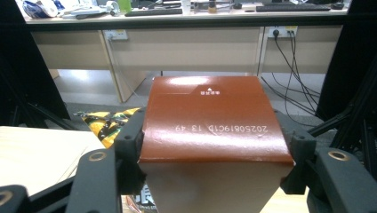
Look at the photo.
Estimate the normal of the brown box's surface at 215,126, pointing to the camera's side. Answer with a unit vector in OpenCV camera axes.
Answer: (-0.01, -0.72, -0.69)
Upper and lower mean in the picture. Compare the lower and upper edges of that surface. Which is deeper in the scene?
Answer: the upper edge
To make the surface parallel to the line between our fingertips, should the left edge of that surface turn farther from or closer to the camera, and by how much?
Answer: turn it closer to the camera by 1°
